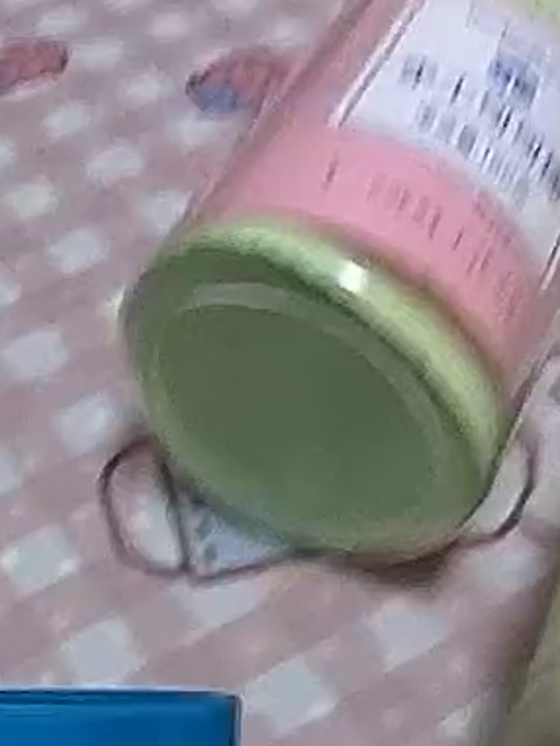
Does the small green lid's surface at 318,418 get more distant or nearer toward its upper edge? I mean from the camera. Nearer
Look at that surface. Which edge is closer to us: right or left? Right
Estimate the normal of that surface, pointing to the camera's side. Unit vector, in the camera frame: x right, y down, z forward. x=-0.43, y=0.62, z=-0.65
